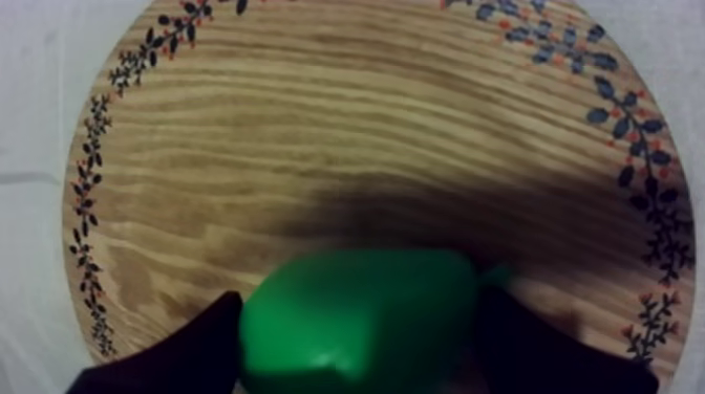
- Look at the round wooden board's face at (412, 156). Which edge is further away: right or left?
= the left edge
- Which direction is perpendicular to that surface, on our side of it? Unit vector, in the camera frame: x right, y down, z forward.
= x=-0.32, y=0.16, z=-0.93
